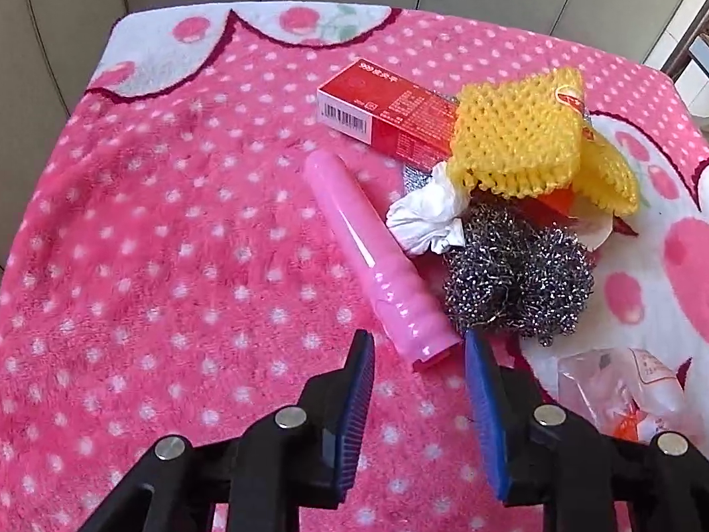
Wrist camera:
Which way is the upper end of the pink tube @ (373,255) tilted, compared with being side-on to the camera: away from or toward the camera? away from the camera
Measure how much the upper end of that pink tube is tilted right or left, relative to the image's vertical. left by 30°
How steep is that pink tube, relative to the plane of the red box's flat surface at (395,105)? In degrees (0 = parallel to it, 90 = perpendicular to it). 3°
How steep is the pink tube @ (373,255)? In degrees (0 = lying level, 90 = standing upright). 4°
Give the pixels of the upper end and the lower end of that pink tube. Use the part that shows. (316,150) and (434,358)
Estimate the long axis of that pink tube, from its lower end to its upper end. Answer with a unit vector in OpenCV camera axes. x=-0.42, y=-0.79, z=0.45
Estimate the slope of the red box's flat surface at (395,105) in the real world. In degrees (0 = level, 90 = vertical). 1°
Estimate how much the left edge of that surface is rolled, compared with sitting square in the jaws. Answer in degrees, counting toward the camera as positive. 12
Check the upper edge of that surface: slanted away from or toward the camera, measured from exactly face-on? away from the camera
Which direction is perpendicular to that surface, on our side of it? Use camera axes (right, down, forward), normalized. x=0.07, y=-0.47, z=-0.88
